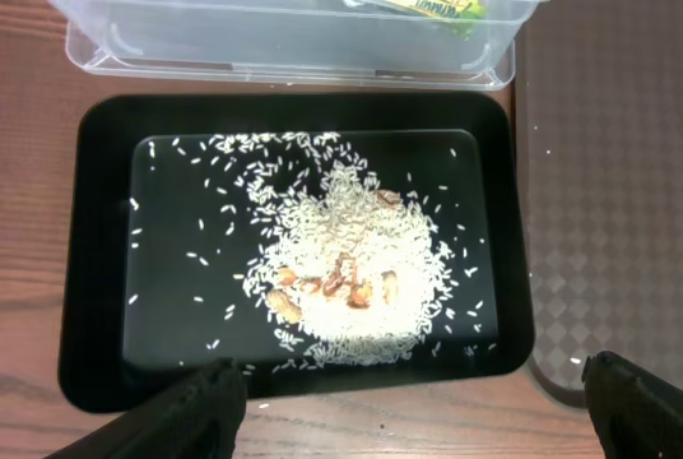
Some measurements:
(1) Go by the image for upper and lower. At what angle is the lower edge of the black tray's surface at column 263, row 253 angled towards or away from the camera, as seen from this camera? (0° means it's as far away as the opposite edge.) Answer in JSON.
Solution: {"direction": "towards", "degrees": 8}
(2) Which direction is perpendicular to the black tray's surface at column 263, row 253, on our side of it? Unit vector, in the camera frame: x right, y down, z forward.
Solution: x=-0.05, y=-0.19, z=-0.98
